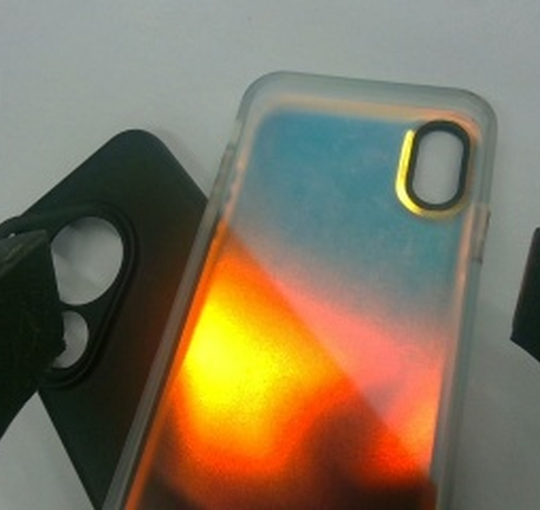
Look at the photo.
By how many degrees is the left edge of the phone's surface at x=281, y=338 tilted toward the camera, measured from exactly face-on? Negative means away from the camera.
-7
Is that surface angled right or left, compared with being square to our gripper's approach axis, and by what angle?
13° left.
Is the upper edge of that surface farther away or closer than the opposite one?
Farther away.
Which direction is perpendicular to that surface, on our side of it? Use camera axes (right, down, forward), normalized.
(-0.14, -0.34, -0.93)
